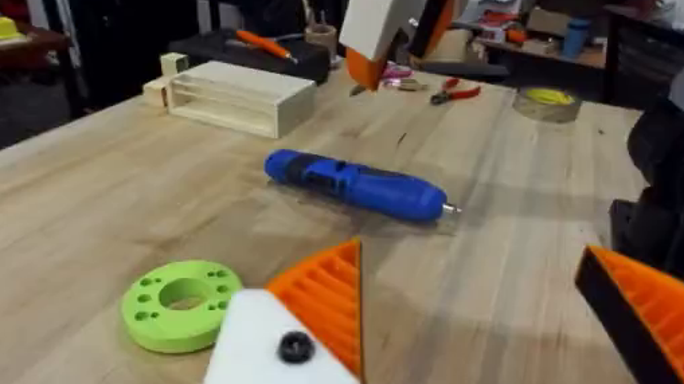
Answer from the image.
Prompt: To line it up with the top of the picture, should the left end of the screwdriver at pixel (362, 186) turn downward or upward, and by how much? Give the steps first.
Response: Ends: left (265, 159); right (459, 213)
Result: turn it 16° down

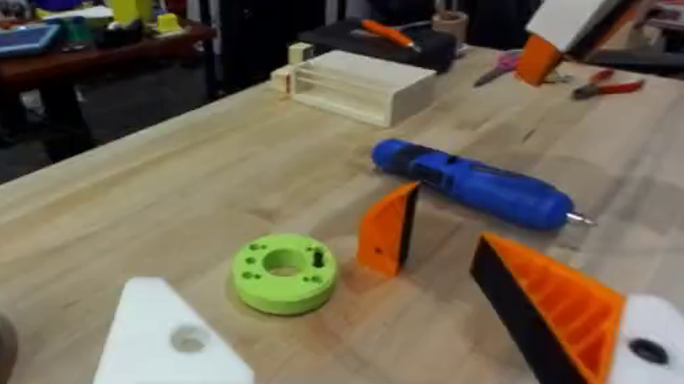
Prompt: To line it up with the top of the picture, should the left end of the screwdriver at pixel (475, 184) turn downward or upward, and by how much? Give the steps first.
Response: Ends: left (374, 147); right (592, 226)
Result: turn it 20° down

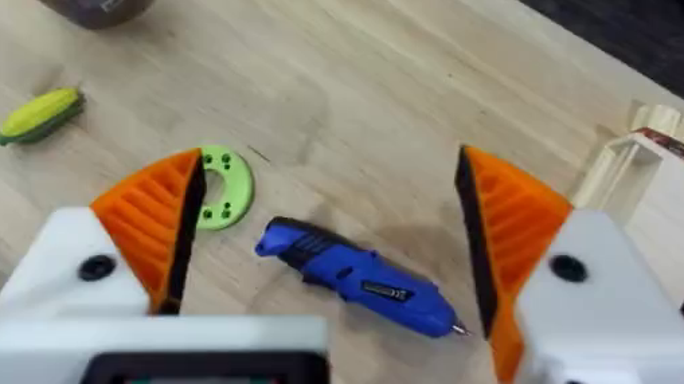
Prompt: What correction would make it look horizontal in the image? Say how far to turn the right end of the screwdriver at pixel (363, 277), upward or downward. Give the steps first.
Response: Ends: right (470, 332); left (265, 227)
Result: turn it 27° up

